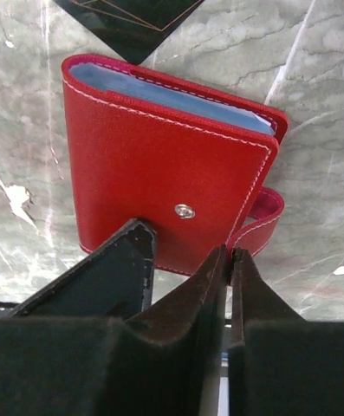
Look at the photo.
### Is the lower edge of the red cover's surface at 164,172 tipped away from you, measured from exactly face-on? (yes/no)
yes

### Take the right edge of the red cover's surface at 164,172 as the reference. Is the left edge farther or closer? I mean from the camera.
farther

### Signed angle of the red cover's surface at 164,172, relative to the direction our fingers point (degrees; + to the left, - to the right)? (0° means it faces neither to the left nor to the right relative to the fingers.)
6

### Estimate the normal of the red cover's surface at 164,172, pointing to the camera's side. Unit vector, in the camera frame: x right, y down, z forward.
(-0.23, 0.76, -0.61)

